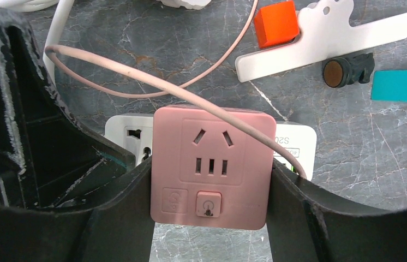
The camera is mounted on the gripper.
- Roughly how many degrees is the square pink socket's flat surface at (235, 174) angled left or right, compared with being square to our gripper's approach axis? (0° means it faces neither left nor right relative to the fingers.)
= left by 1°
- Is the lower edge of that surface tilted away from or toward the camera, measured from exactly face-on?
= away
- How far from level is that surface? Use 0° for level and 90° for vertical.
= 4°
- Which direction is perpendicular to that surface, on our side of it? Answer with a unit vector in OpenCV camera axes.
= [-0.06, 0.09, -0.99]
